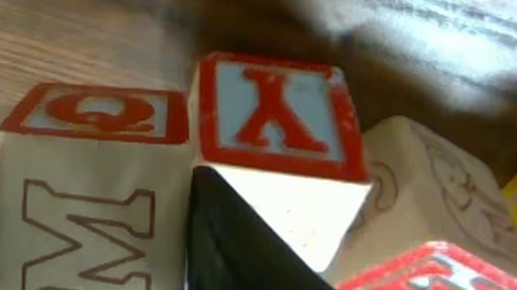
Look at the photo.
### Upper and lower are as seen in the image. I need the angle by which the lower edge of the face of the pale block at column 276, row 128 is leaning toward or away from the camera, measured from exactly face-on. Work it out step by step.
Normal (right, down, forward): (0.23, -0.61, -0.76)
Result: toward by 40°

